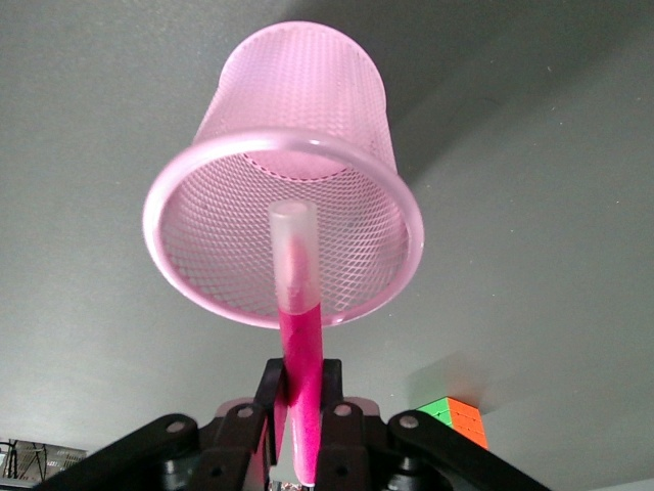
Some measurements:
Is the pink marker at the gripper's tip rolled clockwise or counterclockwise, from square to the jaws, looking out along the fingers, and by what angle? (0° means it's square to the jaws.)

0 degrees

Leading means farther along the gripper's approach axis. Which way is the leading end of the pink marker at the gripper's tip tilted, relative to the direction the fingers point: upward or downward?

downward

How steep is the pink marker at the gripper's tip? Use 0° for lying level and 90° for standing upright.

21 degrees

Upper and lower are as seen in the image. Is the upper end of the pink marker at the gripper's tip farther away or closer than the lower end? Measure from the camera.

closer

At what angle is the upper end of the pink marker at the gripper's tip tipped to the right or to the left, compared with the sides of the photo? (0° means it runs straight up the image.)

to the left by 4 degrees

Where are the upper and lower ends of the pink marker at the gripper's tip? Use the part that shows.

x=292, y=200 and x=310, y=483

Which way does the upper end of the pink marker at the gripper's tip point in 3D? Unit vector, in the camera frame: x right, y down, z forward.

x=-0.02, y=-0.91, z=-0.42

